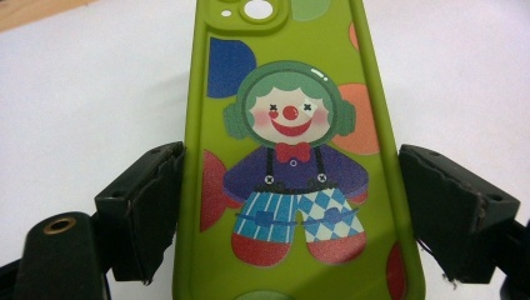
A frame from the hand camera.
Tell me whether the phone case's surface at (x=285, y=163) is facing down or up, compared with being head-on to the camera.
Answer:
Up.
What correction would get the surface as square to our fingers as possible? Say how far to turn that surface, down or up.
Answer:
Turn it 40° down.
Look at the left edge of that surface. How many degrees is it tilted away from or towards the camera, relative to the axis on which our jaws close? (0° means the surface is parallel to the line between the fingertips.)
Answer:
2° towards.
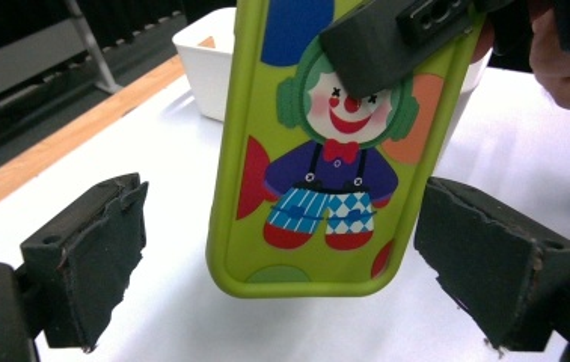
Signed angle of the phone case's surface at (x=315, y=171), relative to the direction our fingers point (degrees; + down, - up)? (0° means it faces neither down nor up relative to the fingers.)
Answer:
2
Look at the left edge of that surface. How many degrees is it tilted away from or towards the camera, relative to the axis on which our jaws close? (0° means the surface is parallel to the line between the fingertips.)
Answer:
10° towards.
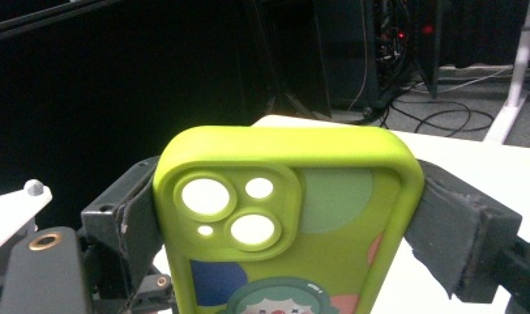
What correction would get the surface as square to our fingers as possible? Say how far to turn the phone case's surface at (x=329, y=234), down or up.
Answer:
Turn it 9° up.
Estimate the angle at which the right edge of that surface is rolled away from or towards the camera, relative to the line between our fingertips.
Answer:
3° away.
